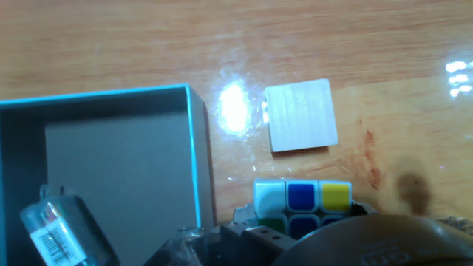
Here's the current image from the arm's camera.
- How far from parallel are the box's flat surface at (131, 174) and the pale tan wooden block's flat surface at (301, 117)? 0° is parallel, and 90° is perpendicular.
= 2°
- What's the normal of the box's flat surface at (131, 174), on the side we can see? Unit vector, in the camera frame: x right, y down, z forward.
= (-0.03, -0.07, -1.00)
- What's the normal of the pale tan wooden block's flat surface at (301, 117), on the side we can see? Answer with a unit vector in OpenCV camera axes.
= (-0.06, -0.07, -1.00)
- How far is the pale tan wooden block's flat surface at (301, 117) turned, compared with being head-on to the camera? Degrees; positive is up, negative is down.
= 7
